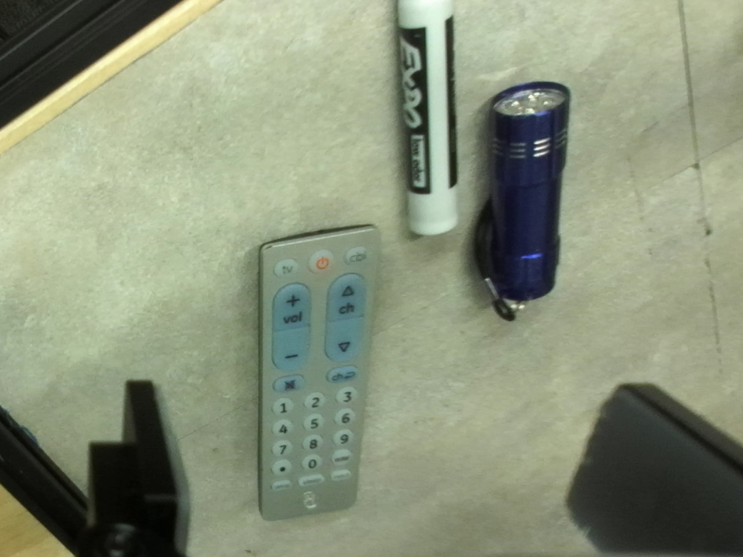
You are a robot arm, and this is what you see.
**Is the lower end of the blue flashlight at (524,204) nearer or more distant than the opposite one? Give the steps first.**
Ends: lower (513,319); upper (536,81)
Axis, upper to lower (right, down, forward): (0.06, 0.77, 0.63)
Result: More distant

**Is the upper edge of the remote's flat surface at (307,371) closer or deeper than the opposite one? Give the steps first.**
Normal (right, down, forward): (0.41, 0.43, -0.80)
Result: Closer

